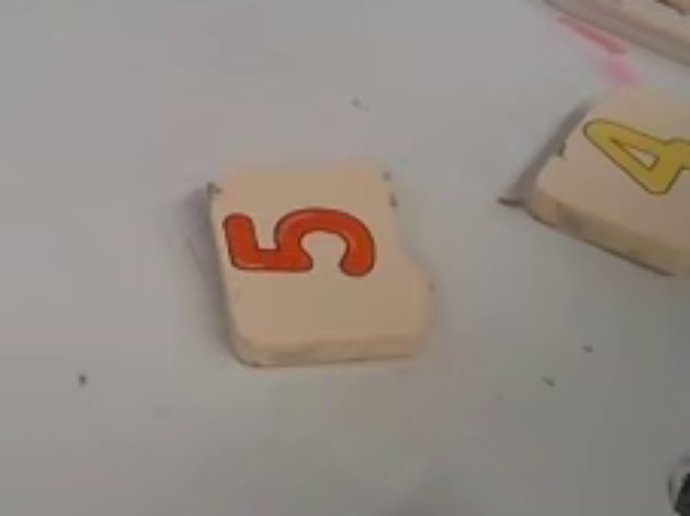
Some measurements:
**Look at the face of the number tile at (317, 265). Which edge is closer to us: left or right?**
the left edge

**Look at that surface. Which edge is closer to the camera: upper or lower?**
the lower edge

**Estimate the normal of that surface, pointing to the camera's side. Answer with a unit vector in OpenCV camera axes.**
(0.17, -0.72, -0.68)

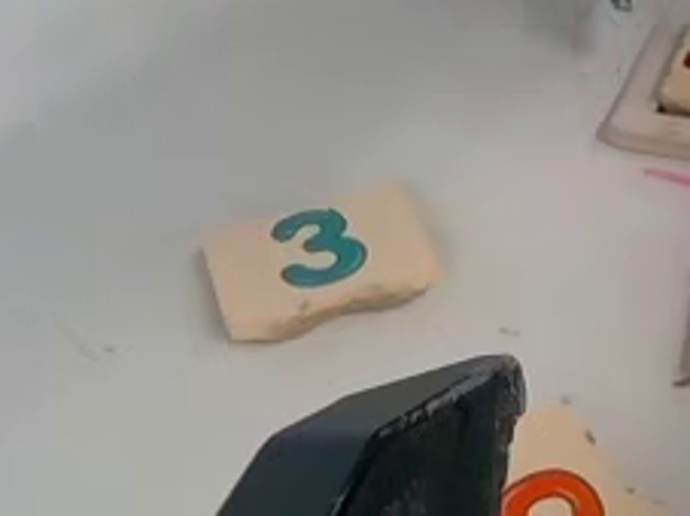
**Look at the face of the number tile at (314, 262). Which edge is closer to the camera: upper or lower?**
the lower edge

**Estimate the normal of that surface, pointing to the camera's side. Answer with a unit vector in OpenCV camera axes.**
(-0.17, -0.73, -0.66)

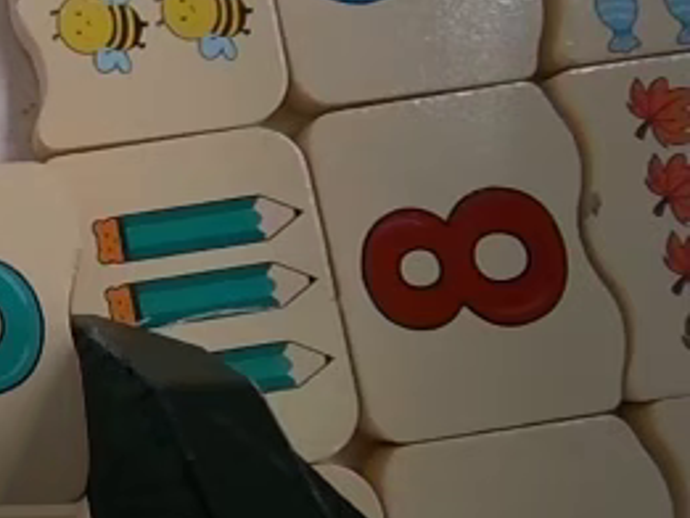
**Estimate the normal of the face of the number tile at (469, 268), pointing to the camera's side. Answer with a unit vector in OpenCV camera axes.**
(0.39, -0.13, -0.91)

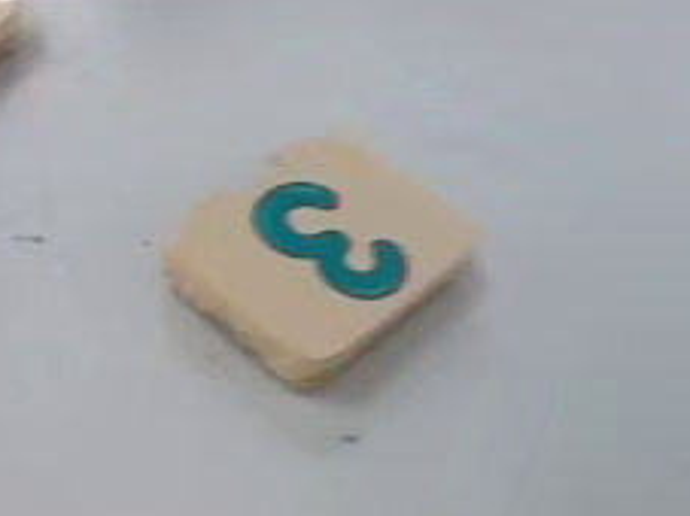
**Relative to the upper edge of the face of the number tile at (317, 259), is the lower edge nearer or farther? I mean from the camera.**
nearer

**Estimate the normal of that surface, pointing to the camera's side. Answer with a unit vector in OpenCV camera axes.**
(0.25, -0.73, -0.63)

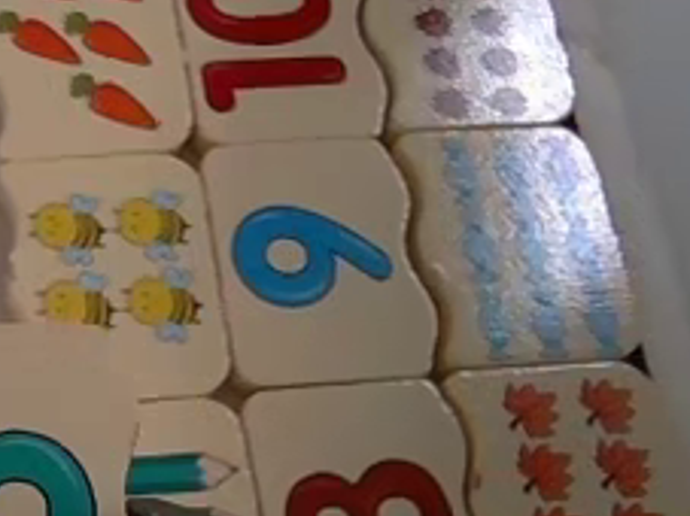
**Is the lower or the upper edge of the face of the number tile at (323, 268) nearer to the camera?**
the lower edge

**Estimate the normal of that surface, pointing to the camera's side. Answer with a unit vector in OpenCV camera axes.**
(0.34, -0.42, -0.85)

